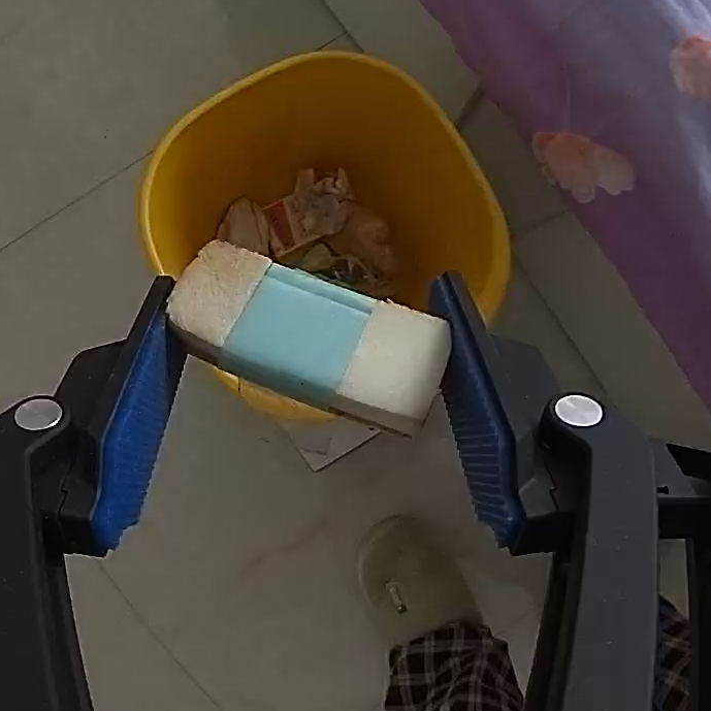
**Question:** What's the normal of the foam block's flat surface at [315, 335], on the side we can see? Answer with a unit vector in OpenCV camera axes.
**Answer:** [0.08, -0.36, -0.93]

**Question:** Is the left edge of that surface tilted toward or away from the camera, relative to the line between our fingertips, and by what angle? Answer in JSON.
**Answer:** {"direction": "none", "degrees": 0}

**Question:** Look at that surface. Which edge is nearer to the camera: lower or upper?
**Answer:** Lower

